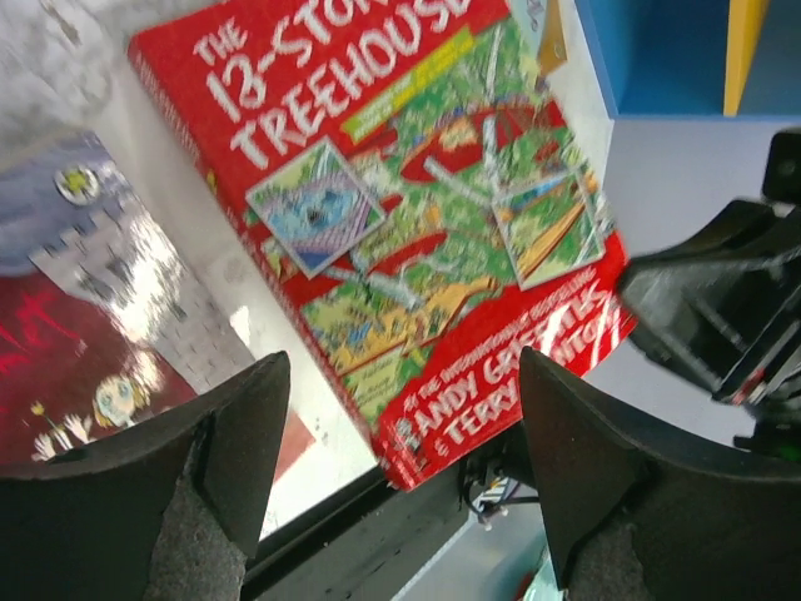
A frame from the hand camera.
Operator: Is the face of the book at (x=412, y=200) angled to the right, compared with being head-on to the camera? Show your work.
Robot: Normal (right, down, forward): (0.13, 0.07, -0.99)
Result: yes
